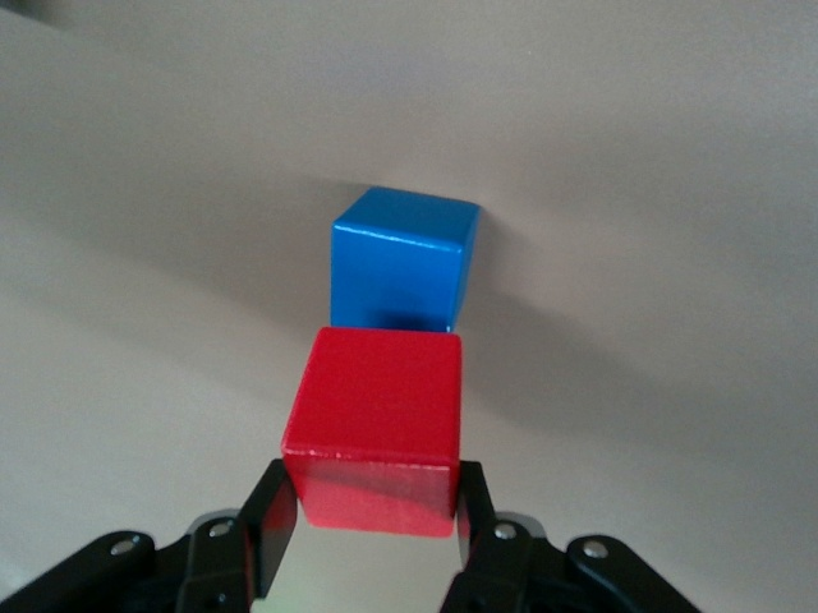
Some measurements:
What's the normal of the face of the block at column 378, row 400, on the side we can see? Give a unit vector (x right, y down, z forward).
x=-0.01, y=-0.76, z=-0.65

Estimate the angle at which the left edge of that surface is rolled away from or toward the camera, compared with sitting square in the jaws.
0°.

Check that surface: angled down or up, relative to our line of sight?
Up.

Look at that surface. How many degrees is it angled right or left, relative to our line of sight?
4° left.

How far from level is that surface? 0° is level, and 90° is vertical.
80°.

